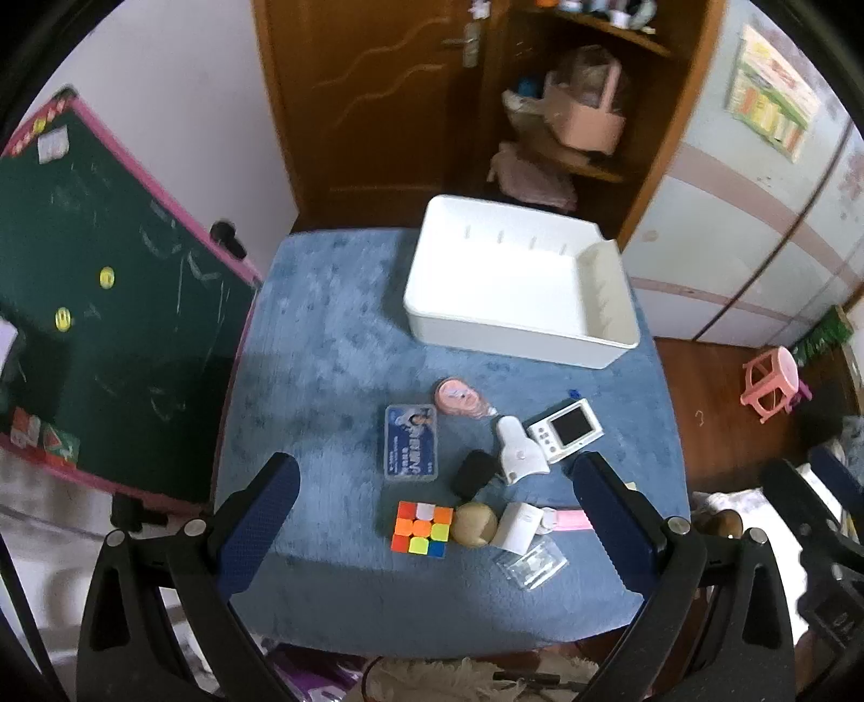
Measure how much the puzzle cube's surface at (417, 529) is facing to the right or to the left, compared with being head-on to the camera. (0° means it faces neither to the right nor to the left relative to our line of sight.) 3 degrees left.
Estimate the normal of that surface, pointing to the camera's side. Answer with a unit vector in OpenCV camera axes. (-0.02, -0.48, -0.87)
